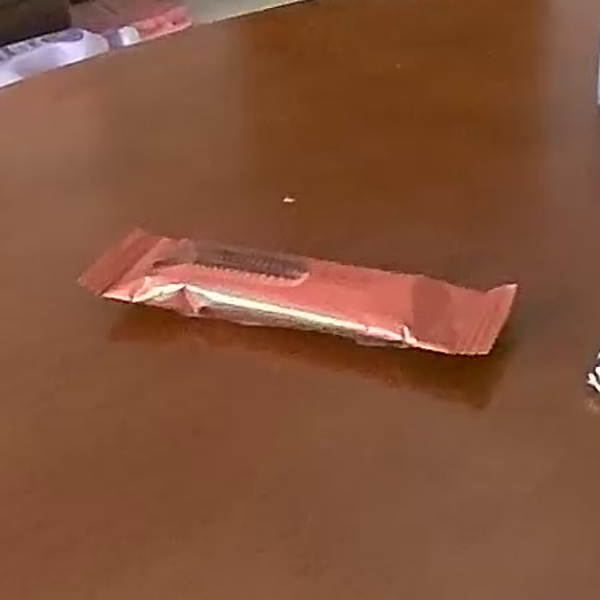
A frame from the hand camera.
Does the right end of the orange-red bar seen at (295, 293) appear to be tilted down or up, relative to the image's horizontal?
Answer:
Down
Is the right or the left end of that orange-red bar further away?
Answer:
Left
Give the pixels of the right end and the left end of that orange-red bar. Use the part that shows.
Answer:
(508, 334) and (83, 260)
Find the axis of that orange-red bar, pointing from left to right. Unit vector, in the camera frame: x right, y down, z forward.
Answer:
(0.90, 0.17, -0.40)
